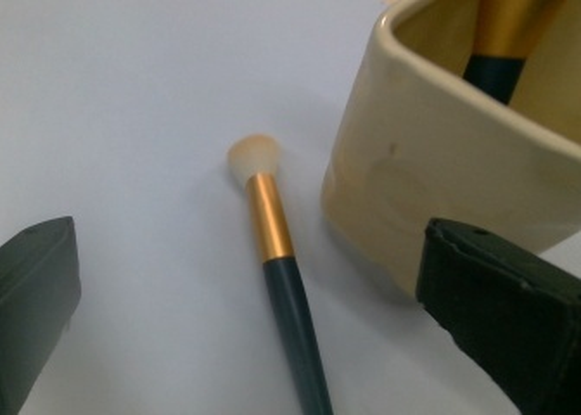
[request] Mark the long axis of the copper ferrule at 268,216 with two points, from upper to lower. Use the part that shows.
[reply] 257,173 and 278,258
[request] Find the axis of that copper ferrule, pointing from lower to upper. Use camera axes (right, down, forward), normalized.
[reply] [-0.24, -0.89, 0.39]
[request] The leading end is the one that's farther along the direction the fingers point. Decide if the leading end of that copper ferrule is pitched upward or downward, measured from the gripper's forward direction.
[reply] Up
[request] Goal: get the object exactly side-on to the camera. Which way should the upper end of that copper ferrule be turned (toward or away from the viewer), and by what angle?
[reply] Turn it 23 degrees toward the viewer
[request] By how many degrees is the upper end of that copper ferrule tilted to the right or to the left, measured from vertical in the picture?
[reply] 14 degrees left
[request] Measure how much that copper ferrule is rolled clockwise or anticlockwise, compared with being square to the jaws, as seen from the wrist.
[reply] 13 degrees anticlockwise
